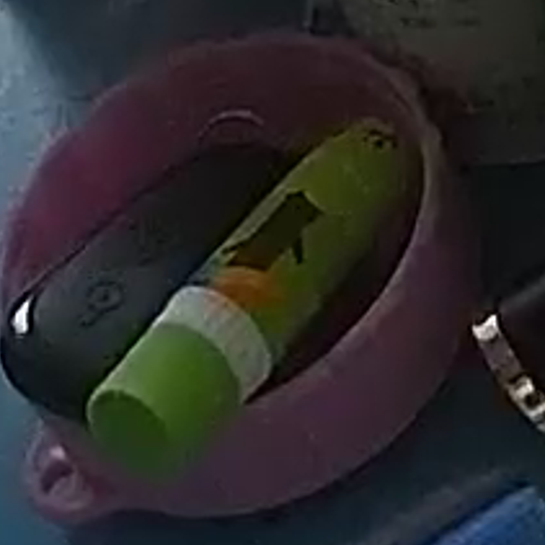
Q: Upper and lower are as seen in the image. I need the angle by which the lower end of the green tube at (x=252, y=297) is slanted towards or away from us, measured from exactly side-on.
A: Towards us by 37 deg
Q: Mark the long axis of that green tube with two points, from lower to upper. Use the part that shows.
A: (x=114, y=466) and (x=395, y=131)
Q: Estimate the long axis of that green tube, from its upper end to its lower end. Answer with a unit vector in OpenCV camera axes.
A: (-0.53, 0.59, -0.61)
